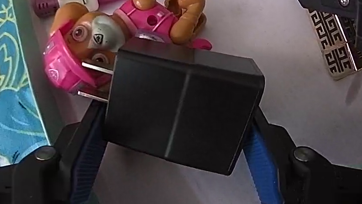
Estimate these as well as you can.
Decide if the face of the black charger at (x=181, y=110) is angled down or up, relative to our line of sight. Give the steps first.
Normal (right, down, forward): x=-0.11, y=0.35, z=-0.93
Result: down
